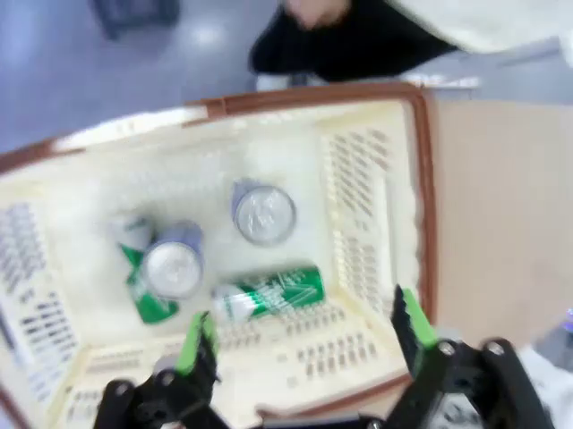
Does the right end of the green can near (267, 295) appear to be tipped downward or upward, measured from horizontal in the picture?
upward
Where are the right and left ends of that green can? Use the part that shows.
(322, 282) and (212, 306)
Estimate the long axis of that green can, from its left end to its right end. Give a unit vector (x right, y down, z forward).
x=0.96, y=-0.17, z=0.22
